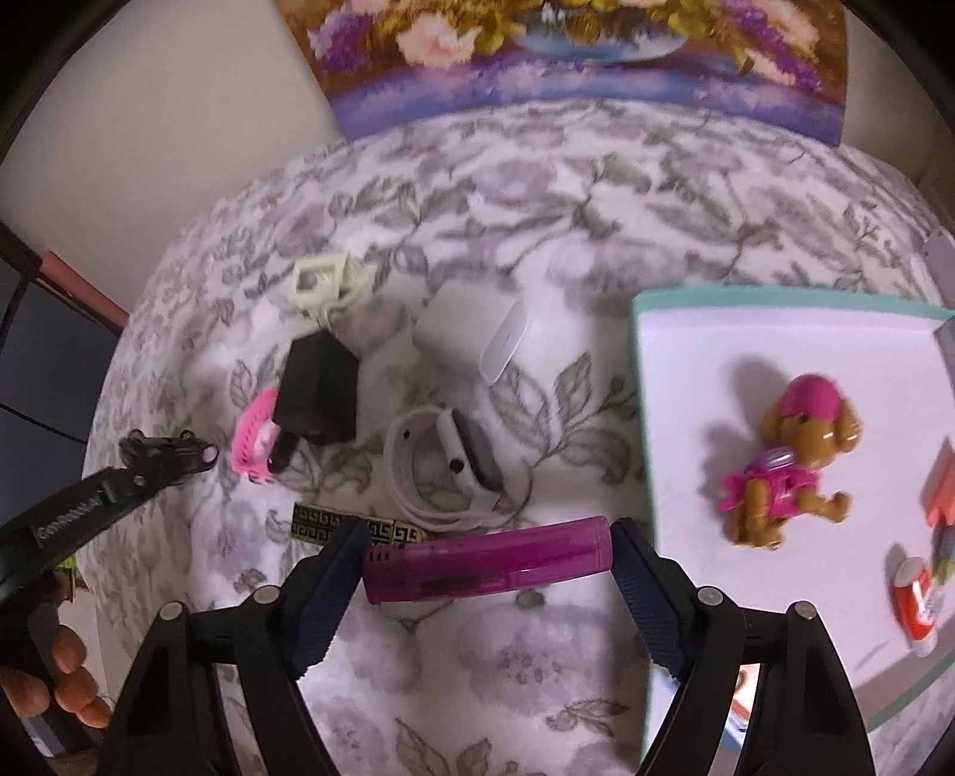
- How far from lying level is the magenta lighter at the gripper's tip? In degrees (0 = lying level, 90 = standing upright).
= 16 deg.
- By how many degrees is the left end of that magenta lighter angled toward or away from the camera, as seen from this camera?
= Toward by 1 deg.
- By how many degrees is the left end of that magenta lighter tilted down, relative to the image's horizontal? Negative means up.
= 10
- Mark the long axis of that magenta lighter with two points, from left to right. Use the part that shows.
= [363, 580] and [611, 538]
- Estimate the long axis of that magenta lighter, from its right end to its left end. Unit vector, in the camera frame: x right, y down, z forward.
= [-0.99, 0.15, -0.06]
